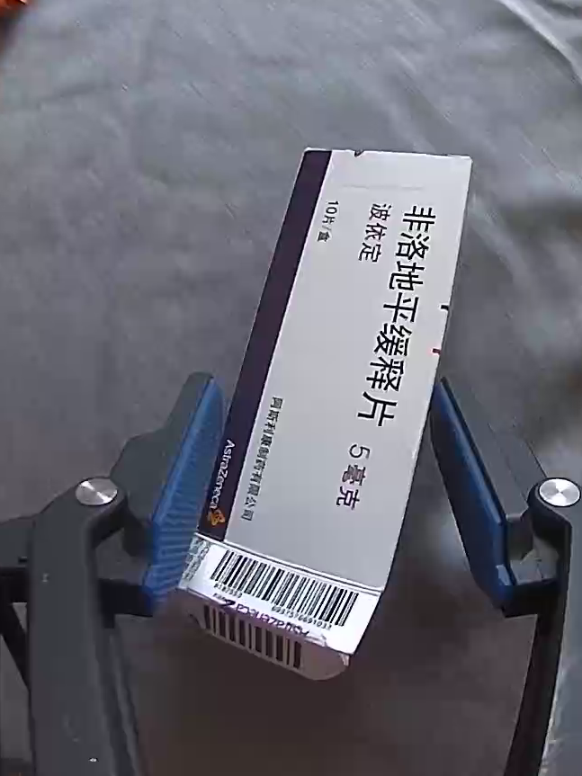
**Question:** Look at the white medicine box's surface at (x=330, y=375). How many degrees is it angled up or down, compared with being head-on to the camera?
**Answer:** 16 degrees up.

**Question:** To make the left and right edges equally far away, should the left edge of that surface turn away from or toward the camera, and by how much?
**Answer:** Turn it 16 degrees toward the camera.

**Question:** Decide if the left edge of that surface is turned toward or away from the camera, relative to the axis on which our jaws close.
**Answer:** Away.

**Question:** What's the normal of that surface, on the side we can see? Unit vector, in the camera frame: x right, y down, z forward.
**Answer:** (-0.32, -0.24, -0.92)

